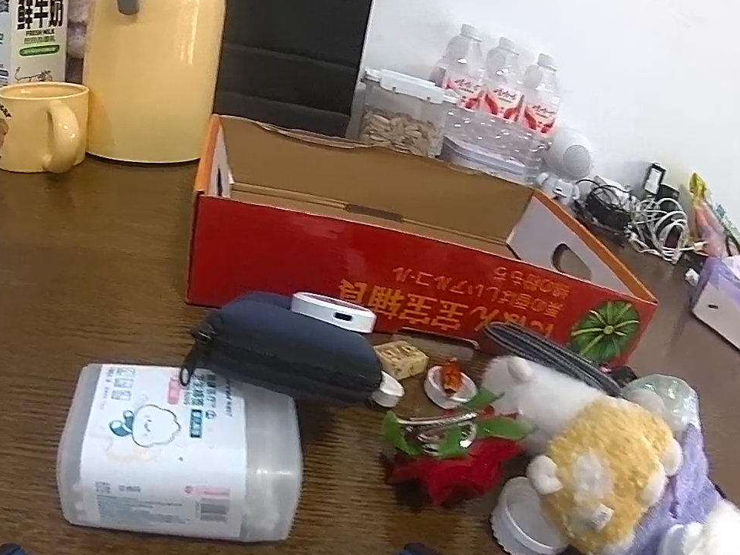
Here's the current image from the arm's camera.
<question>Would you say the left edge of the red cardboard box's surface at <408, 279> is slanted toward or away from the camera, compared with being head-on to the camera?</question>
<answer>toward</answer>
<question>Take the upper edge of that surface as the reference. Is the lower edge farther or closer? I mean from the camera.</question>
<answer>farther</answer>
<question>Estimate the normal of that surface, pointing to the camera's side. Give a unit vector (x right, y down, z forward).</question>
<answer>[0.16, 0.50, -0.85]</answer>
